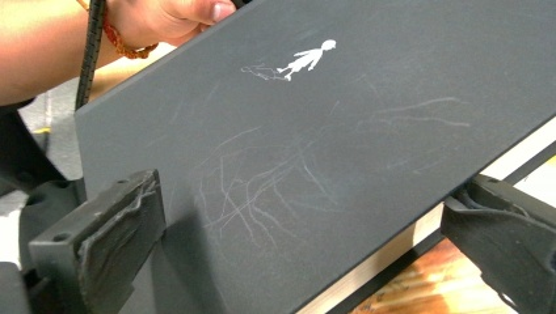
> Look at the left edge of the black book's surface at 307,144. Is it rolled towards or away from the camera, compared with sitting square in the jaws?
Away.
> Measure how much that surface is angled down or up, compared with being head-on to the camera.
34° up.
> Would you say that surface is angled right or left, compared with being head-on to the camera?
Left.
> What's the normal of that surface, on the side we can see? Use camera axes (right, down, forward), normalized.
x=-0.25, y=-0.51, z=-0.82
